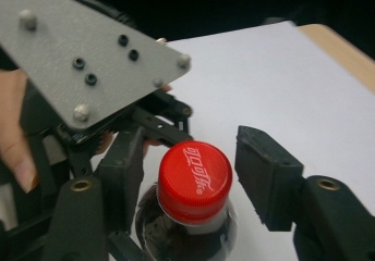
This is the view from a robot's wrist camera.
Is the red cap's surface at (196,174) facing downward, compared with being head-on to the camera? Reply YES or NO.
NO
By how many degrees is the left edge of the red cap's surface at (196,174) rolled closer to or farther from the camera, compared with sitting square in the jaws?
Closer to the camera by 1°.
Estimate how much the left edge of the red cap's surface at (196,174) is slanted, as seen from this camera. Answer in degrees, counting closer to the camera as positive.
7
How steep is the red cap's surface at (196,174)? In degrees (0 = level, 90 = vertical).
5°.
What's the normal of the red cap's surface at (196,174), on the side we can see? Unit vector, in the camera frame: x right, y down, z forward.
x=0.07, y=-0.66, z=-0.74
